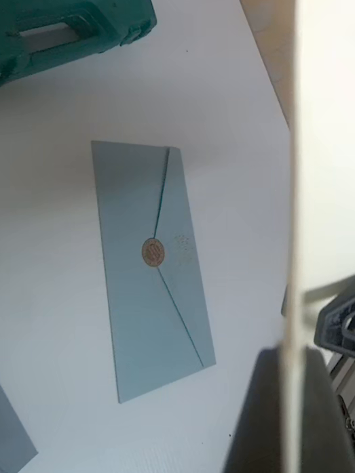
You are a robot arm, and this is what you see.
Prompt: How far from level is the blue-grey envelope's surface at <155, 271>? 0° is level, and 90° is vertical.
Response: 0 deg

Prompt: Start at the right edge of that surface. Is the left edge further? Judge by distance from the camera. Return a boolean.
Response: false

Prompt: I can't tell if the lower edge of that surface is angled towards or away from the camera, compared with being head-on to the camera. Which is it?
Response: towards

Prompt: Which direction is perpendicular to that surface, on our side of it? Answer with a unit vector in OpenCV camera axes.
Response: [0.63, -0.24, -0.74]

